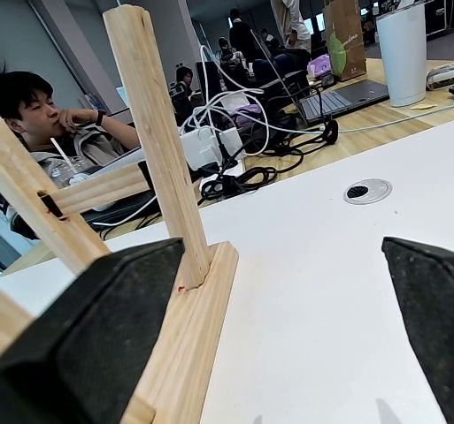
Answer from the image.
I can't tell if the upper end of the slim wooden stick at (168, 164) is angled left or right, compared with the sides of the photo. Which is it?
left
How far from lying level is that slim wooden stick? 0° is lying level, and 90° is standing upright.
75 degrees
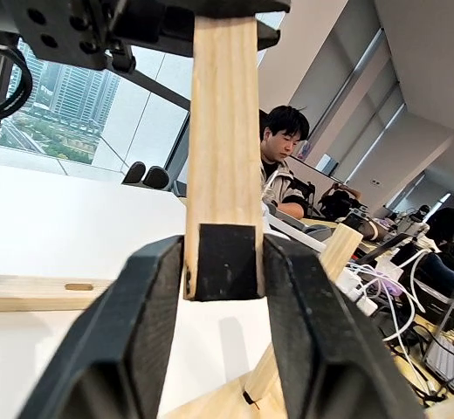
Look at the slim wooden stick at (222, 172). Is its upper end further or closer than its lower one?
further
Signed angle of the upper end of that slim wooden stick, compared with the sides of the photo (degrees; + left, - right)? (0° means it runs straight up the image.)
-2
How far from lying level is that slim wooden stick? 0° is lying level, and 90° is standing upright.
44 degrees
